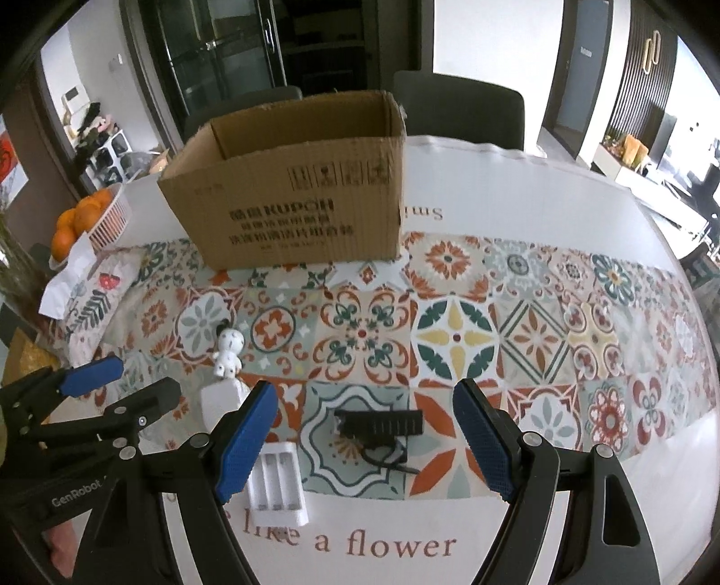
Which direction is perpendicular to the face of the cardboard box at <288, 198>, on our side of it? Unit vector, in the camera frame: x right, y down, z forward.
[0.00, 0.85, -0.53]
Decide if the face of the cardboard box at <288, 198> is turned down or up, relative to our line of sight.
down
